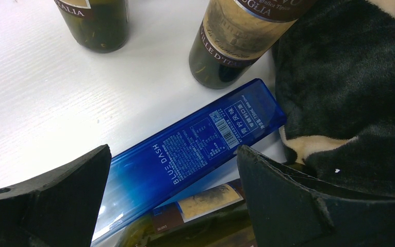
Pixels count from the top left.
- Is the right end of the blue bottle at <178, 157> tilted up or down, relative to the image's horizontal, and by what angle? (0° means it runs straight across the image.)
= Up by 35°
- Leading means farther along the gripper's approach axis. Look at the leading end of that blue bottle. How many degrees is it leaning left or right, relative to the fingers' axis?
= Right by 56°
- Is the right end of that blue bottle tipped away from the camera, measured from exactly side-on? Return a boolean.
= True
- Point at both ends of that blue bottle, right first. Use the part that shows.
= <270, 92> and <80, 226>
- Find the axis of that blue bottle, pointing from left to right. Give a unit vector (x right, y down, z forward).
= x=0.79, y=-0.54, z=0.29
